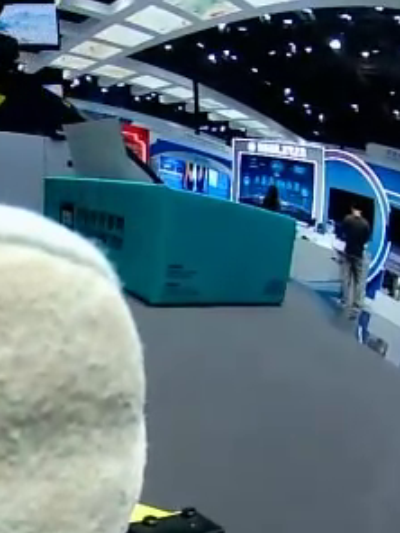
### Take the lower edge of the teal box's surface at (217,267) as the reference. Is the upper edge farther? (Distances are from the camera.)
no

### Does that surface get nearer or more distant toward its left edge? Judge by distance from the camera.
nearer

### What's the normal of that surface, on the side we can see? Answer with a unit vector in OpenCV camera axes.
(0.68, 0.24, -0.69)

